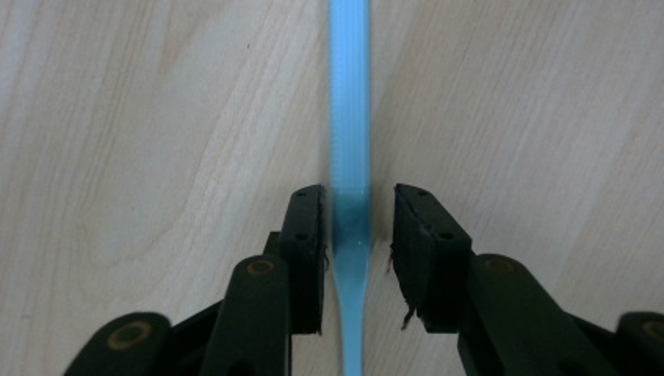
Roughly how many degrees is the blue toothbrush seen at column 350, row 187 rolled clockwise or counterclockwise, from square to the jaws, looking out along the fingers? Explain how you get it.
Ends: upper column 349, row 0; lower column 351, row 375
Axis, lower to upper (right, down, forward): (-0.01, -0.99, -0.13)
Fingers: (0.00, -0.32, 0.95)
Result: 1° CCW.

